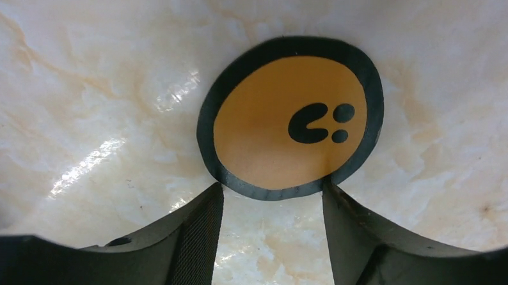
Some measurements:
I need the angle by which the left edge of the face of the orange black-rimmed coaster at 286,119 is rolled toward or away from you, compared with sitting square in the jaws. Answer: Toward me by 1°
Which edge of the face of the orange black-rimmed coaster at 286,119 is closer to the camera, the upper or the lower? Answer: The upper edge
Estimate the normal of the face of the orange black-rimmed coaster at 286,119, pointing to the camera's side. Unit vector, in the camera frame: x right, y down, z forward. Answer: (-0.04, 0.53, -0.84)
